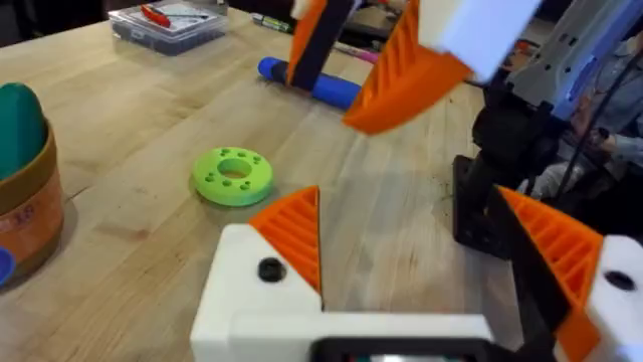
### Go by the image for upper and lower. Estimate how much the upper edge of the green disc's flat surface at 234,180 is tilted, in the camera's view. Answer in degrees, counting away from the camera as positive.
50

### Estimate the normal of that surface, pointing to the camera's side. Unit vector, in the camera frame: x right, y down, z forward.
[0.22, -0.76, -0.62]

